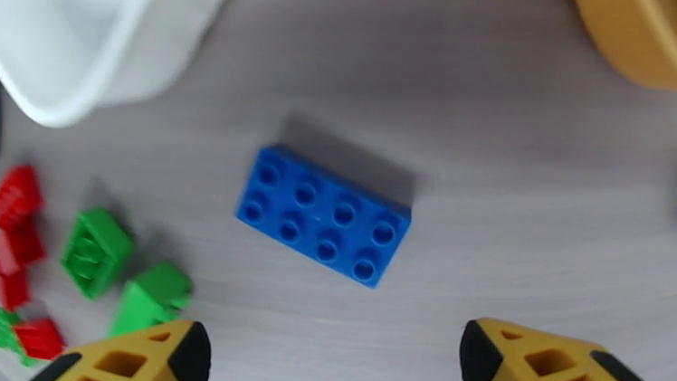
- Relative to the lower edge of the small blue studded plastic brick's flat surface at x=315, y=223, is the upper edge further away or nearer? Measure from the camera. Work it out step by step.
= Normal (right, down, forward): [-0.15, 0.22, -0.96]
Result: Nearer
